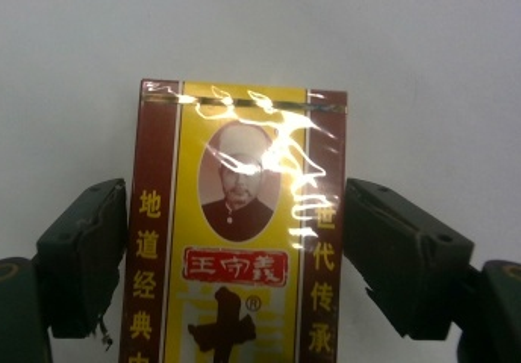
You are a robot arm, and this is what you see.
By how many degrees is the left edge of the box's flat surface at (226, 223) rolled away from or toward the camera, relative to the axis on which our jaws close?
Away by 1°.
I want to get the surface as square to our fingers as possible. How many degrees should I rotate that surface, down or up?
Turn it down by 22°.
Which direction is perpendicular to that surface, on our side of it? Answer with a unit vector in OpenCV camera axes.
x=0.15, y=-0.07, z=-0.99
